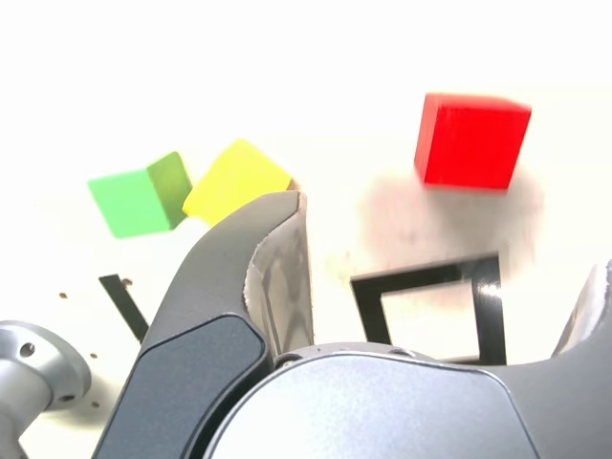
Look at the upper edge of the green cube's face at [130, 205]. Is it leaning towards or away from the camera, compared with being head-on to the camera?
towards the camera
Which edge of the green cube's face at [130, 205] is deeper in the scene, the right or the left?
the left edge
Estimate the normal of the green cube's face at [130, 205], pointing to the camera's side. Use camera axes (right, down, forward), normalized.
x=-0.11, y=0.44, z=-0.89
